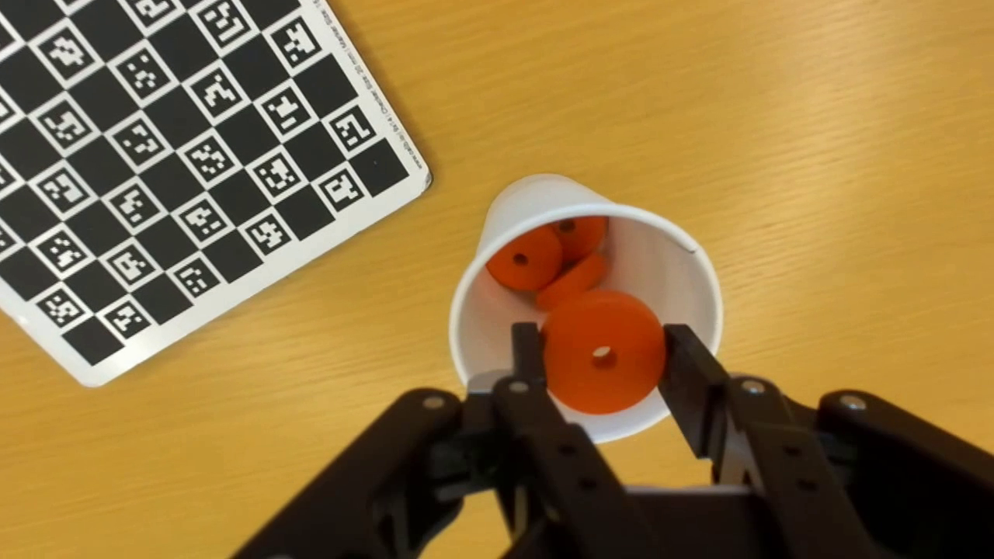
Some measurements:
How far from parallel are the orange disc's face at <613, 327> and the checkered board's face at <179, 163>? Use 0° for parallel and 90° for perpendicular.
7°.
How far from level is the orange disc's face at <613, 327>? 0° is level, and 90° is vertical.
8°.
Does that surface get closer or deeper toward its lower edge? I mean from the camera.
Deeper.
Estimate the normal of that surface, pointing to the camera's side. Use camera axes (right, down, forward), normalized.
(0.04, 0.25, -0.97)
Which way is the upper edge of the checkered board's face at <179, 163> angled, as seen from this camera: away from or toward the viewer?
Toward.
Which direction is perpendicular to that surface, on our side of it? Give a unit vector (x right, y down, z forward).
(0.11, 0.35, -0.93)
